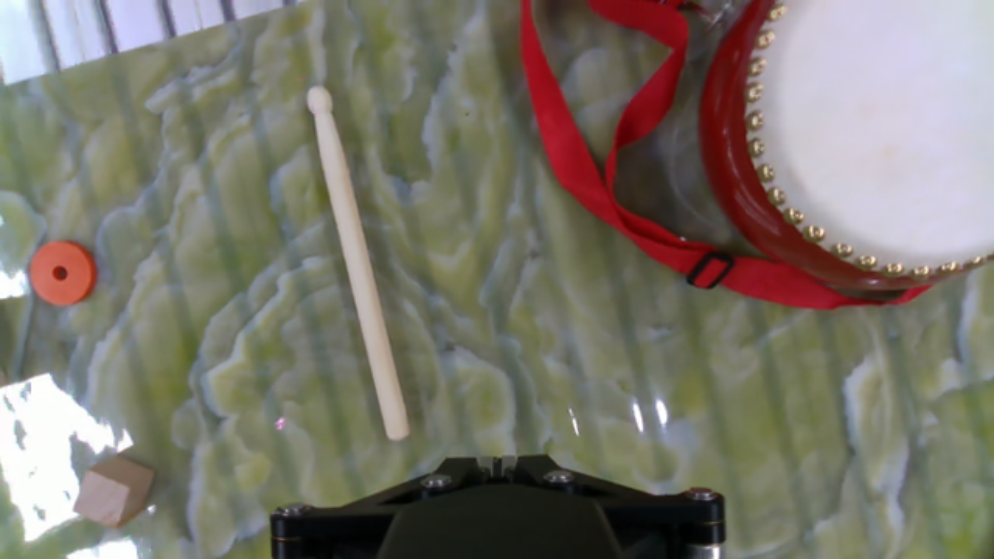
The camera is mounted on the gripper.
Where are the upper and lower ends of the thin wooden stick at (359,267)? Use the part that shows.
(315,87) and (400,439)
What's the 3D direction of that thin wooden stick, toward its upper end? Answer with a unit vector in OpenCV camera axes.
x=-0.22, y=-0.97, z=-0.04
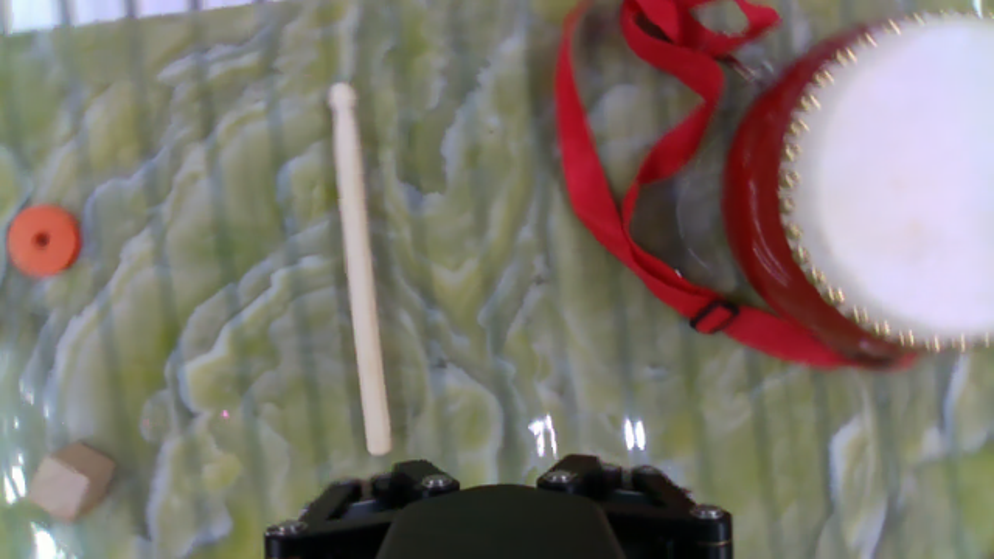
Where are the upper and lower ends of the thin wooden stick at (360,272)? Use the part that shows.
(339,84) and (380,454)
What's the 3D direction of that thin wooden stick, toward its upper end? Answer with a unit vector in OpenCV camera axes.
x=-0.10, y=-0.99, z=-0.04
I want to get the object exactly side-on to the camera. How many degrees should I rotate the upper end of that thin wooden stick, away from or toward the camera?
0 degrees.
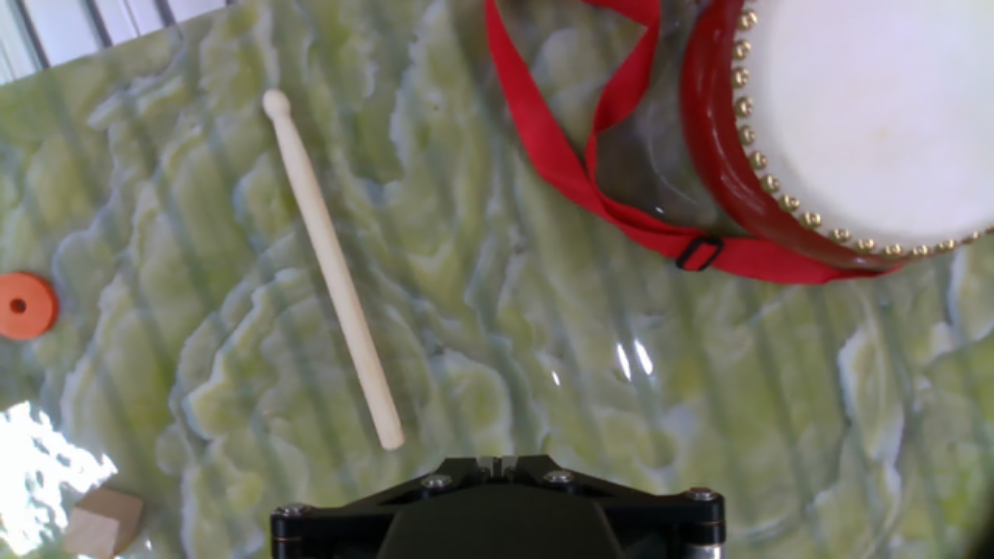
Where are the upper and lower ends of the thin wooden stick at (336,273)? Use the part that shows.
(272,90) and (397,447)
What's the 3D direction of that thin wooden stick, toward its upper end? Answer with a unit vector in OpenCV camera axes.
x=-0.30, y=-0.95, z=-0.13
